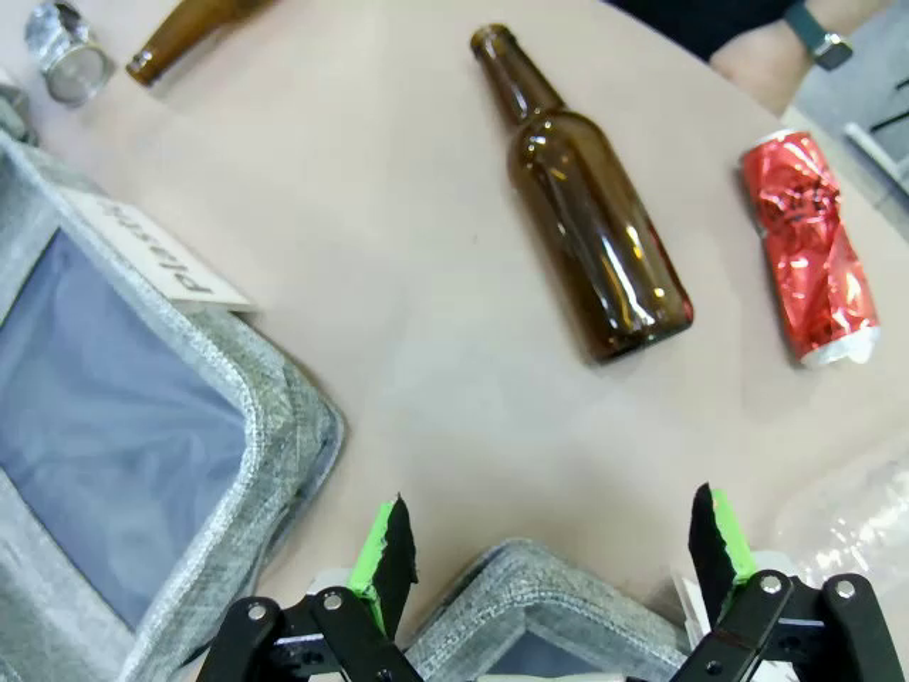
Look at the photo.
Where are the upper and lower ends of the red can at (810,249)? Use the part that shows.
(772,134) and (835,368)

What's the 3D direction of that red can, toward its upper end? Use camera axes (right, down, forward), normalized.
x=-0.13, y=-0.98, z=0.17

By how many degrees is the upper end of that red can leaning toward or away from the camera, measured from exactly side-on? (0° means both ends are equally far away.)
13 degrees away

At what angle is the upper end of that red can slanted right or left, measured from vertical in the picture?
15 degrees left

